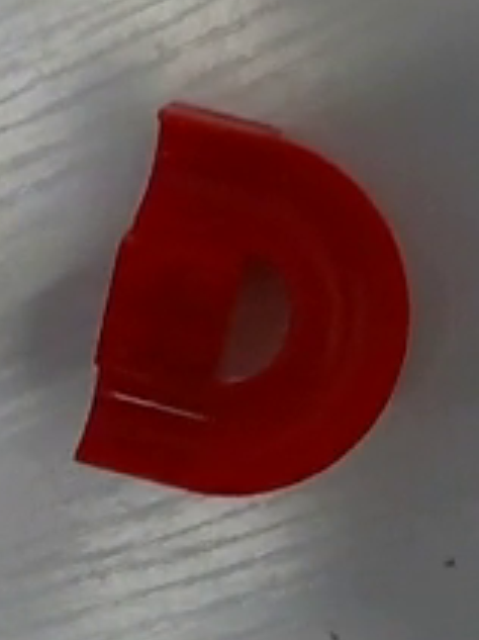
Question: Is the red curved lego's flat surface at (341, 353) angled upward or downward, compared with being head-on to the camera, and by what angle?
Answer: Down by 8 degrees

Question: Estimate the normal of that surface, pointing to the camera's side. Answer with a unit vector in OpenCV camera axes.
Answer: (-0.05, 0.12, -0.99)

